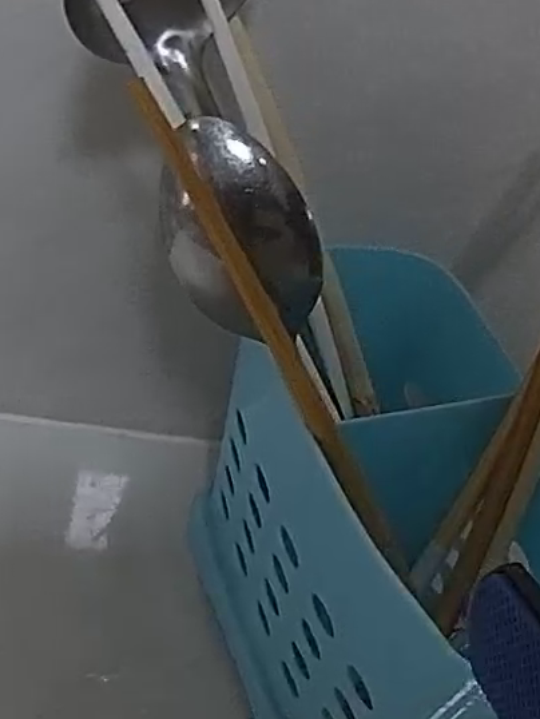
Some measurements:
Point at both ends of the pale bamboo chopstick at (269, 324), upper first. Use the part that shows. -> (132, 80) and (396, 572)
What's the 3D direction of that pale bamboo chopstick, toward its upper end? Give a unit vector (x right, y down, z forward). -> (-0.45, -0.83, -0.33)
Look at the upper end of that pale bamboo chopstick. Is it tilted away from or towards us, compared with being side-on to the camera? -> towards
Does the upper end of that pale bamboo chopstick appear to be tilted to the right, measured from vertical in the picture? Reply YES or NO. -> NO
